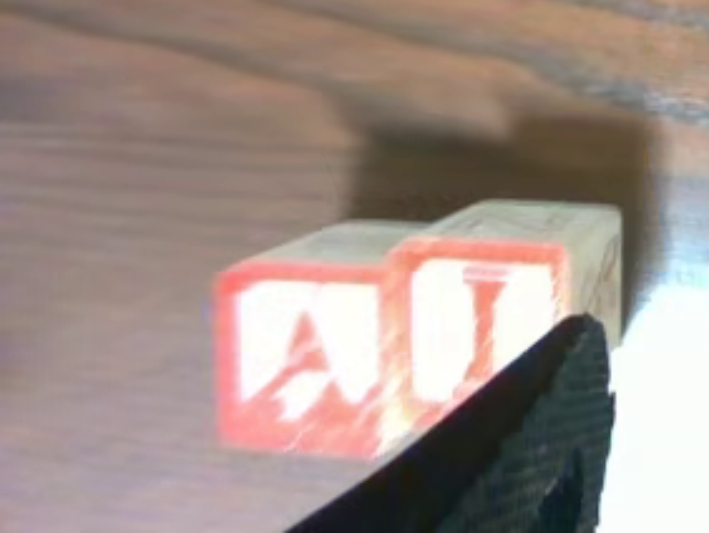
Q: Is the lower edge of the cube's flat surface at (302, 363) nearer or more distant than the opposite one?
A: more distant
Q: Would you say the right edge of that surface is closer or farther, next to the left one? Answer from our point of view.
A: closer
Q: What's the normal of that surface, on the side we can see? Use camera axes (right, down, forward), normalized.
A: x=-0.54, y=0.26, z=-0.80
